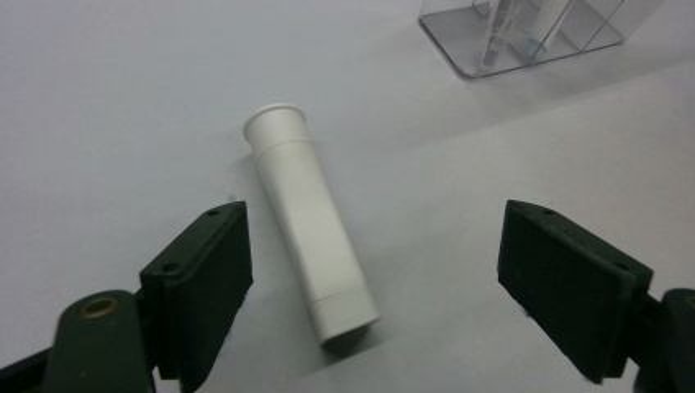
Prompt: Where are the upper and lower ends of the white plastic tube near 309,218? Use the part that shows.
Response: 269,106 and 350,331

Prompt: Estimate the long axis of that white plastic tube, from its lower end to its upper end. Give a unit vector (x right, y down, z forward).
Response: (-0.35, -0.85, 0.39)

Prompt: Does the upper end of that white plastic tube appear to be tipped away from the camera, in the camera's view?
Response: yes

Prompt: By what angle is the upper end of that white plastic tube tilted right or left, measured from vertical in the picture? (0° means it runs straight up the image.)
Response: 20° left

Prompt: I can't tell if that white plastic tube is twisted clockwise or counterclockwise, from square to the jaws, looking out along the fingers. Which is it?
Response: counterclockwise

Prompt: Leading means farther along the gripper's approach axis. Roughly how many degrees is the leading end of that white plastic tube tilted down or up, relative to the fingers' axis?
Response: 48° up

